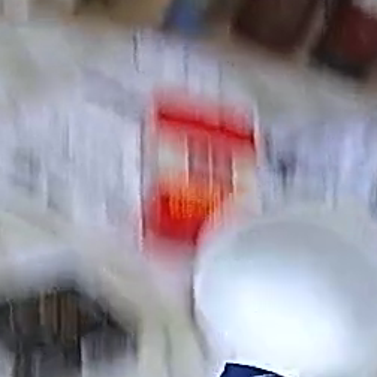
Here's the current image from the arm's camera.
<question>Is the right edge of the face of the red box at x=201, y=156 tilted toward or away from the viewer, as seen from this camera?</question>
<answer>away</answer>
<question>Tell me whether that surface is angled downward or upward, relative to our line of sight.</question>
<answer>up</answer>
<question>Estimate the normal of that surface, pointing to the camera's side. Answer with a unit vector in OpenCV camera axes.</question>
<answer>x=0.34, y=-0.68, z=-0.65</answer>
